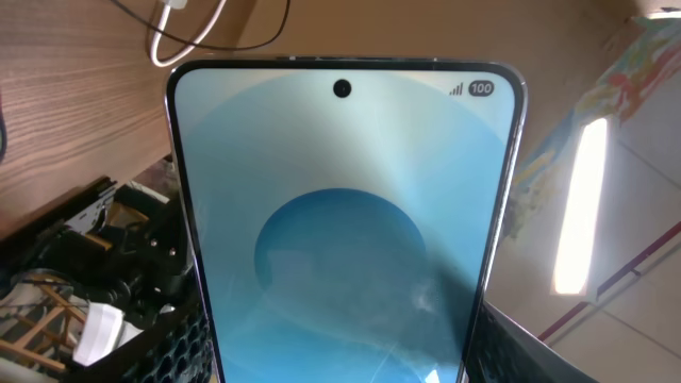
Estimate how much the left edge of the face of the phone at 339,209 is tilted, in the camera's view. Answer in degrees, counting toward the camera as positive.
-1
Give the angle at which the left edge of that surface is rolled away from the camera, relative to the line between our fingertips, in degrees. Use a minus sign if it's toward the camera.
1
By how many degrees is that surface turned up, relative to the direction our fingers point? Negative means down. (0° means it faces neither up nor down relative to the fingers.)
5
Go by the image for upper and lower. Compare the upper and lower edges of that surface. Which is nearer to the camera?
Upper
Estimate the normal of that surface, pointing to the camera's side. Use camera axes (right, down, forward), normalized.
(-0.02, 0.35, -0.94)
